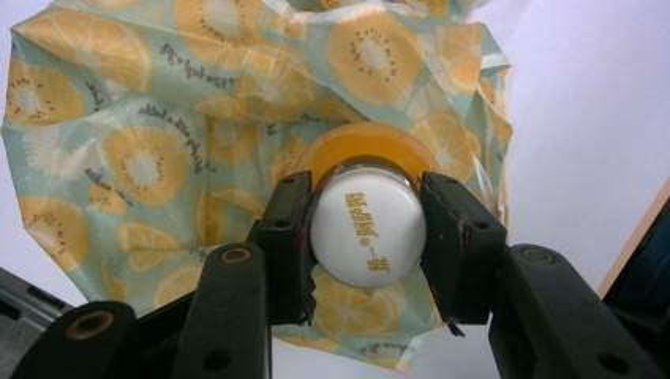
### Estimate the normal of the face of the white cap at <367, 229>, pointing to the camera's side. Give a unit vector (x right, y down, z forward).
x=-0.05, y=0.18, z=-0.98

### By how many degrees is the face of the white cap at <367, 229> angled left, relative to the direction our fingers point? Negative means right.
3

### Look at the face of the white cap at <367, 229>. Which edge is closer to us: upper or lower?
Upper

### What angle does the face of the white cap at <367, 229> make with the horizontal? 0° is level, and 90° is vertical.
5°

